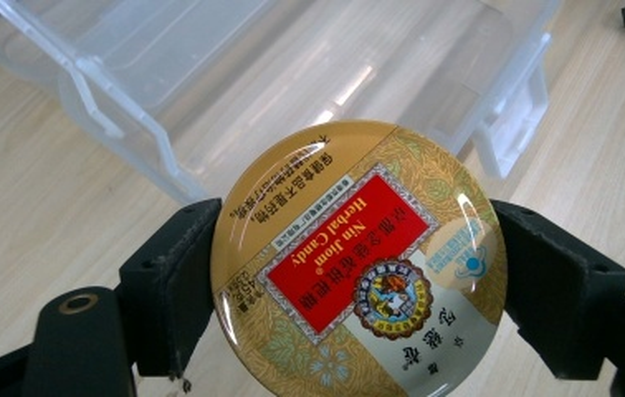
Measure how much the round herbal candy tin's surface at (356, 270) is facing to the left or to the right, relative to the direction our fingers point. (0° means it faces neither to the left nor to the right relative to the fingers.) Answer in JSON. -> {"direction": "right", "degrees": 1}
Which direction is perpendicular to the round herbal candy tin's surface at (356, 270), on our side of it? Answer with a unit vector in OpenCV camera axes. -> (0.00, -0.15, -0.99)
